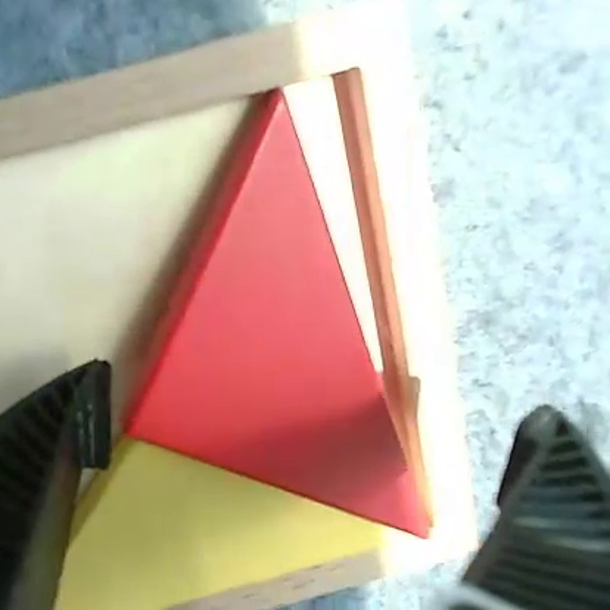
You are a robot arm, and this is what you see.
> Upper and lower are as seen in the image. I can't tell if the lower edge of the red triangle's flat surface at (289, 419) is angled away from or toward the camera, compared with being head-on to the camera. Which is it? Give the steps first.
Normal (right, down, forward): x=0.33, y=0.27, z=-0.91
Result: away
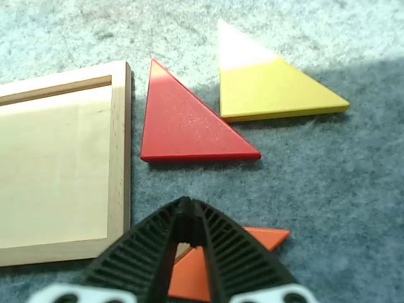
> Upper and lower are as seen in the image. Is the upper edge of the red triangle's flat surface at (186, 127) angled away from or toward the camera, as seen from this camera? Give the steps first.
Normal (right, down, forward): x=-0.23, y=-0.31, z=-0.92
Result: away
